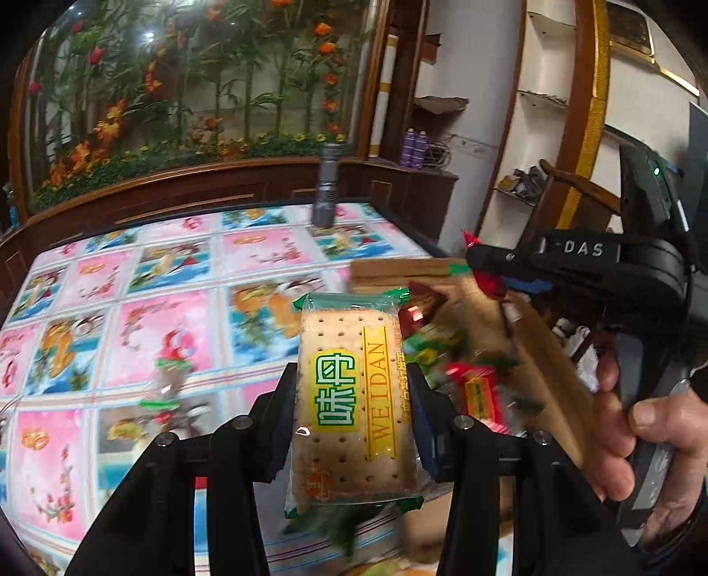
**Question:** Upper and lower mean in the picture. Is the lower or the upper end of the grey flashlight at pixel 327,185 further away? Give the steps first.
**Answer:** Ends: upper 332,143; lower 322,228
Axis, lower to upper (right, down, forward): (0.14, -0.86, -0.49)
Result: the lower end

